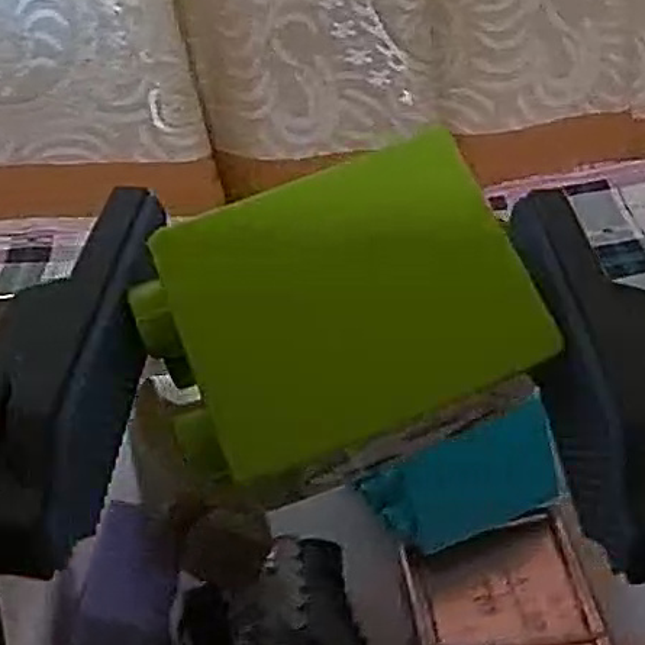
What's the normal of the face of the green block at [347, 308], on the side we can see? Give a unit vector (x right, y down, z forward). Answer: x=-0.03, y=-0.36, z=-0.93
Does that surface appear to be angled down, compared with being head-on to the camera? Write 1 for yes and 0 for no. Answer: 0
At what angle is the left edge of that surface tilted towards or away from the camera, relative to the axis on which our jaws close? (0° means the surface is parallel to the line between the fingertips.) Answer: 1° away
